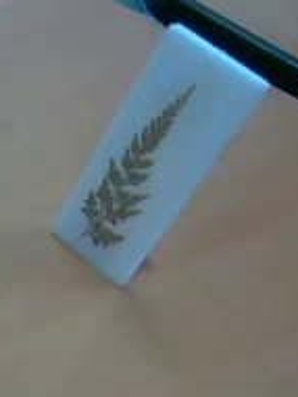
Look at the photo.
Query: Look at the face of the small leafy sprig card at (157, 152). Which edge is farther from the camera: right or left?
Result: Left.
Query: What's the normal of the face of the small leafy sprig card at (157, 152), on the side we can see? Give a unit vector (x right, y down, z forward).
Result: x=-0.49, y=0.13, z=-0.86
